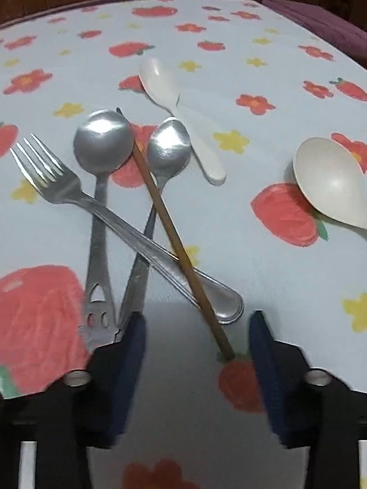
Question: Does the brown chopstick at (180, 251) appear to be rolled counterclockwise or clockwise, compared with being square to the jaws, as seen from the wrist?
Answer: counterclockwise

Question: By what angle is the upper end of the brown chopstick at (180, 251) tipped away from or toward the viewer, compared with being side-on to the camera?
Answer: 31° away from the viewer

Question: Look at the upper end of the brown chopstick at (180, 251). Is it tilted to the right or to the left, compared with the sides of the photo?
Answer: to the left

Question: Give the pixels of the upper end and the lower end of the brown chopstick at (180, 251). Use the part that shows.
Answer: (131, 142) and (230, 360)

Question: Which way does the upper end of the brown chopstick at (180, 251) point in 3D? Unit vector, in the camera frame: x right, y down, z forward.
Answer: (-0.37, -0.81, 0.46)

